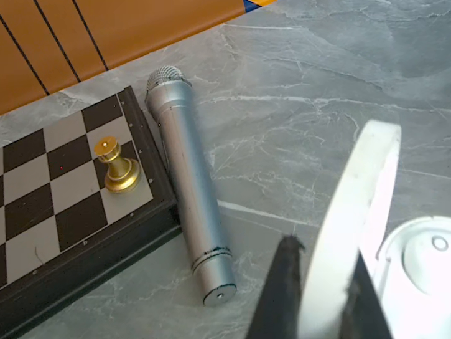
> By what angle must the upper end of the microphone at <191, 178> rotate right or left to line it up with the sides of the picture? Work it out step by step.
Ends: upper <163, 67>; lower <222, 303>
Result: turn it 14° right
